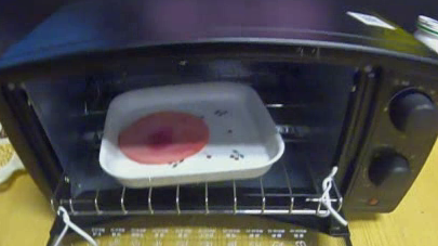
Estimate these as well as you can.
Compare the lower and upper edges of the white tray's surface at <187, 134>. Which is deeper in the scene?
upper

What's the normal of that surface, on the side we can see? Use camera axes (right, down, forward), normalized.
[-0.03, -0.81, -0.59]

